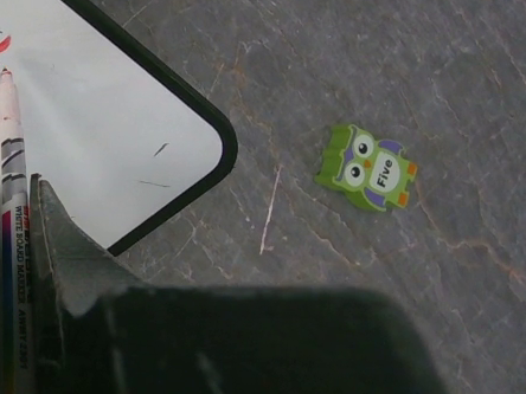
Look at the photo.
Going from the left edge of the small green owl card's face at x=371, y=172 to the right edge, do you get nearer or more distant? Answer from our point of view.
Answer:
More distant
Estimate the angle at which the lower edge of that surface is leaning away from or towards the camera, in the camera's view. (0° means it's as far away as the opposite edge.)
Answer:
Away from the camera by 1 deg
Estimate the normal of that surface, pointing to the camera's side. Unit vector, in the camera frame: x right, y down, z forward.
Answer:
x=0.58, y=0.06, z=-0.81
